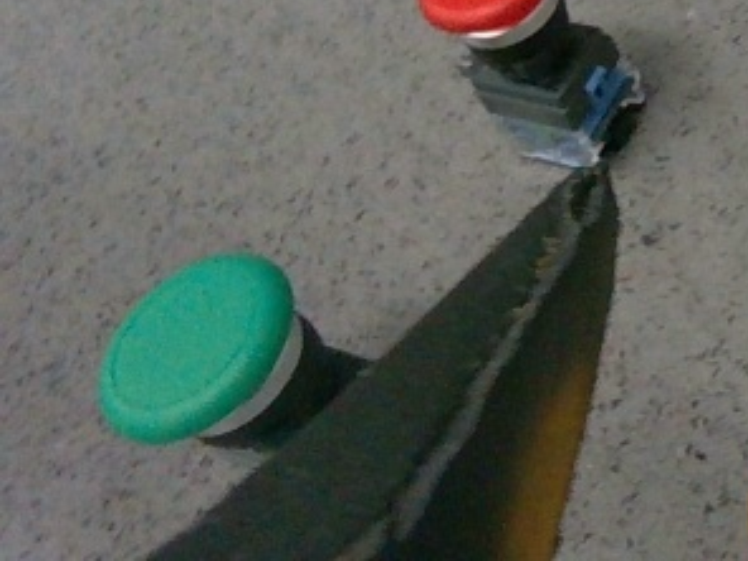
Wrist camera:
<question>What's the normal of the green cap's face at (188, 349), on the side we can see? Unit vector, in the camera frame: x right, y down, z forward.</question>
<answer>x=-0.42, y=-0.52, z=-0.75</answer>
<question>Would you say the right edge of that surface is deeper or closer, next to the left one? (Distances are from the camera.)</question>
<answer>closer</answer>
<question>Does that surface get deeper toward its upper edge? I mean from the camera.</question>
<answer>yes</answer>
